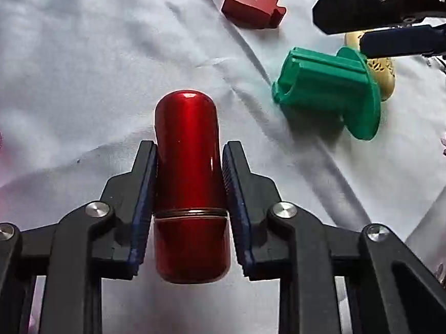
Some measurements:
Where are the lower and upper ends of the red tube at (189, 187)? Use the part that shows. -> (195, 283) and (182, 90)
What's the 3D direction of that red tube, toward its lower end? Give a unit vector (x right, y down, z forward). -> x=0.11, y=0.96, z=-0.25
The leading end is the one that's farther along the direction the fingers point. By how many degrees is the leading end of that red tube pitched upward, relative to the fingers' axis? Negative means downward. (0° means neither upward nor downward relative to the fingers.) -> 41
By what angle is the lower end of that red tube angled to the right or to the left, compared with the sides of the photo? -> 4° to the right.
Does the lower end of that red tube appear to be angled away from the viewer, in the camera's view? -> No.
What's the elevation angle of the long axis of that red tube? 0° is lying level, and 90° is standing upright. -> 3°.
